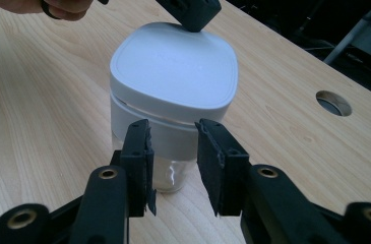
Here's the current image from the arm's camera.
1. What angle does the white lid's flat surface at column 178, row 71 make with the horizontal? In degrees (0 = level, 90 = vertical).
2°
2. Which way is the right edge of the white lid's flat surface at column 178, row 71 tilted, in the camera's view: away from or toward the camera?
away from the camera
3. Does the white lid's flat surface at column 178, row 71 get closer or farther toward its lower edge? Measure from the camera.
closer
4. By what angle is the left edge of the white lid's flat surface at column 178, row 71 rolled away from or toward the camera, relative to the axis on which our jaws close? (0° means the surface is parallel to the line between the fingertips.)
toward the camera by 6°
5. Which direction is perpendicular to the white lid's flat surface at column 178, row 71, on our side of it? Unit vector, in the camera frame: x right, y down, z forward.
(0.21, -0.58, -0.79)
